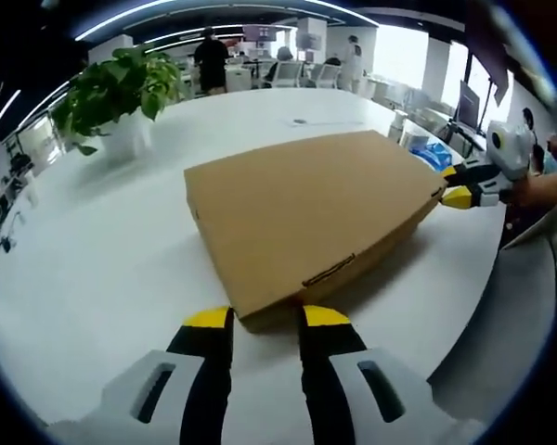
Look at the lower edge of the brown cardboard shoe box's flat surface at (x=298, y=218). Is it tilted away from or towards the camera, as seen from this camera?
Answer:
towards
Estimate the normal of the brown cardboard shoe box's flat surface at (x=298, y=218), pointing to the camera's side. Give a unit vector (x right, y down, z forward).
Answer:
x=0.03, y=-0.65, z=-0.76
